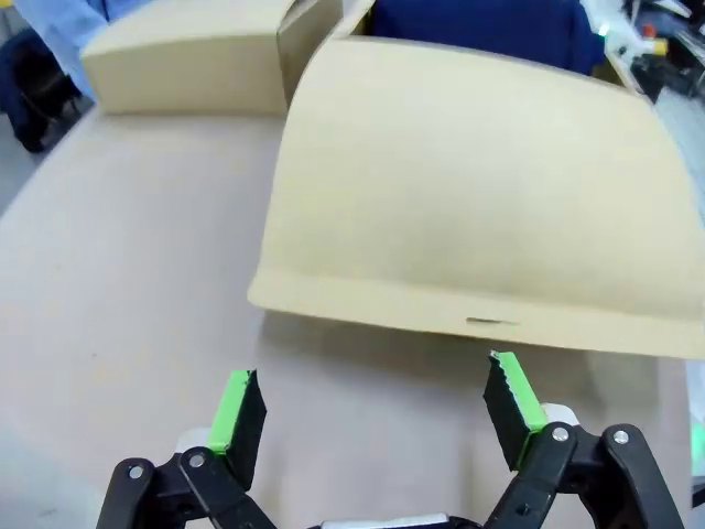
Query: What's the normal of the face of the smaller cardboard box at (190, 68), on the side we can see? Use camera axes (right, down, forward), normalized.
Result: [-0.24, 0.80, -0.55]
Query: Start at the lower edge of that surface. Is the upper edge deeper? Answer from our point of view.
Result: No
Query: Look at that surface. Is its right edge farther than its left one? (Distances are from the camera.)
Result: No
